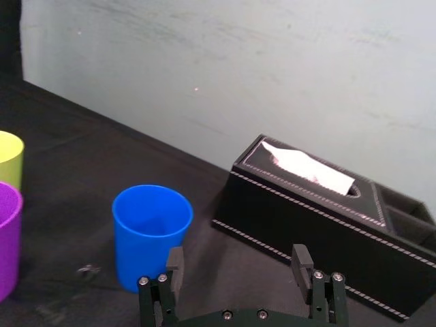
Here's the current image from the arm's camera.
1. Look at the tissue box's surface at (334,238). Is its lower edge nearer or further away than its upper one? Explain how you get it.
Normal (right, down, forward): x=-0.38, y=0.37, z=-0.85
Result: Further away
